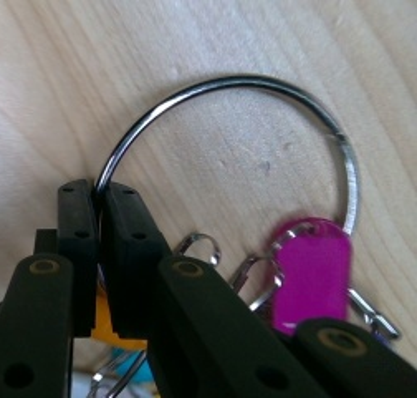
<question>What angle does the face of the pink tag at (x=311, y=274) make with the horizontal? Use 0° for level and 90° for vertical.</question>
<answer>9 degrees</answer>
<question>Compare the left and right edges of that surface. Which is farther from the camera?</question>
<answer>Right</answer>
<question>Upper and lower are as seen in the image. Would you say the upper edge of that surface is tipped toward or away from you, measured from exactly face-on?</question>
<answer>Toward</answer>
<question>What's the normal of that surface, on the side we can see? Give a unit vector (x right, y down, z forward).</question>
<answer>[0.29, 0.26, -0.92]</answer>
